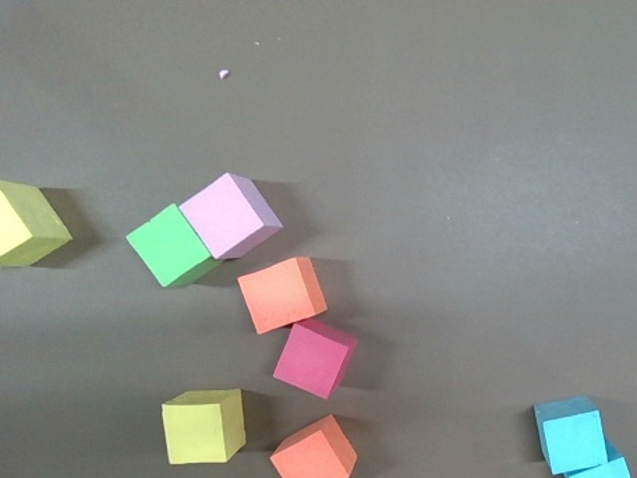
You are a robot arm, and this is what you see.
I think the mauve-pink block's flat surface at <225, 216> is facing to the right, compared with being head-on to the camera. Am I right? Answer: No.
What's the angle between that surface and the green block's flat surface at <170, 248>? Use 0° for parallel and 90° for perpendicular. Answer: 2 deg.
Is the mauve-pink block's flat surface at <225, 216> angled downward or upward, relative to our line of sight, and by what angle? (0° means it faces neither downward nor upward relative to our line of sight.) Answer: 2 deg up.
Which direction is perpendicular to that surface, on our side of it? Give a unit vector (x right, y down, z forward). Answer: x=-0.25, y=0.00, z=-0.97
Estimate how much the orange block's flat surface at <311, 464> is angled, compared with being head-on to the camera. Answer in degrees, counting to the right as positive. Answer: -13
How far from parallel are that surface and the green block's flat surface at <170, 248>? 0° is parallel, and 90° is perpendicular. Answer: 1 deg.
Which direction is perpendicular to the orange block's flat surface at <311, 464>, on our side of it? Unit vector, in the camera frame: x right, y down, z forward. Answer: x=-0.21, y=-0.03, z=-0.98
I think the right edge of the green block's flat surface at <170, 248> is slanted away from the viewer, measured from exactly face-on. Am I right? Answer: No.
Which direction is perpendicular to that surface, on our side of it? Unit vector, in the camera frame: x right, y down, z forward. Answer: x=-0.23, y=-0.02, z=-0.97
